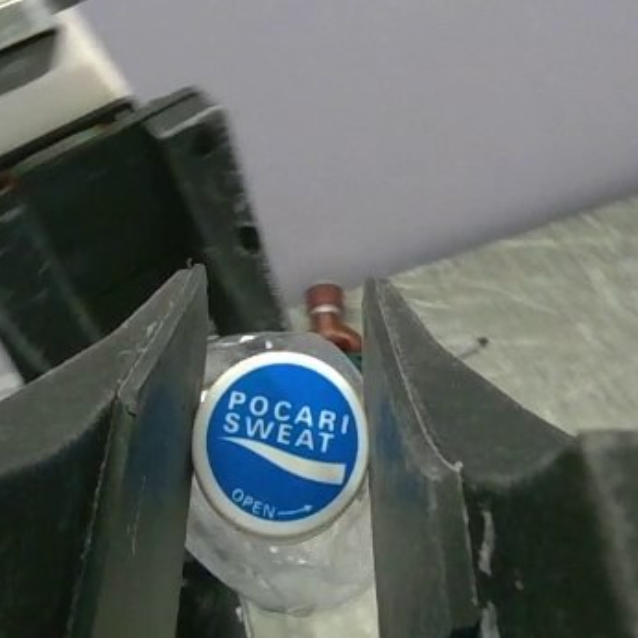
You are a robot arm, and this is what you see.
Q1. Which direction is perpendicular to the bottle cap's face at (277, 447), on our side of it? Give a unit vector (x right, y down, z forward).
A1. (-0.01, -0.08, -1.00)

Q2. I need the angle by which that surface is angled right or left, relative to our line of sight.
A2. 3° left

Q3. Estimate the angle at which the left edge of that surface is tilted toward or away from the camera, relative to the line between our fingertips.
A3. 0°

